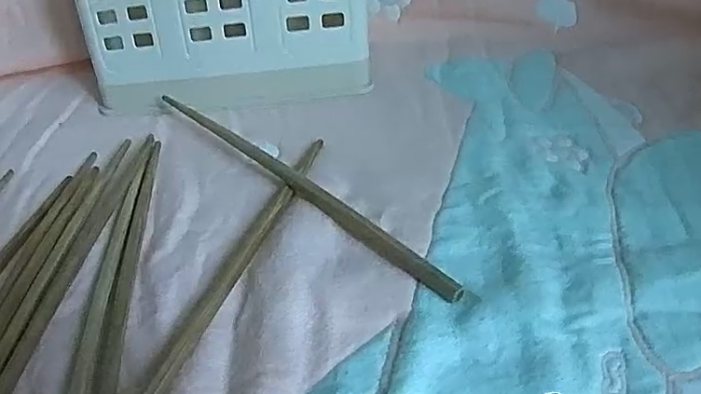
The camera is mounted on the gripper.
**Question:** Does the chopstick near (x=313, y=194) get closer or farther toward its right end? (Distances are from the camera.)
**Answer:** Closer.

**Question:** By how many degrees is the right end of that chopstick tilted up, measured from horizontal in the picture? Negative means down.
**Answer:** -35

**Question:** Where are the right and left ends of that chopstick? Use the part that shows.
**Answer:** (x=460, y=298) and (x=165, y=93)

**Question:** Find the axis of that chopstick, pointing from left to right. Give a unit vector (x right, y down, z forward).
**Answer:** [0.69, 0.46, -0.55]

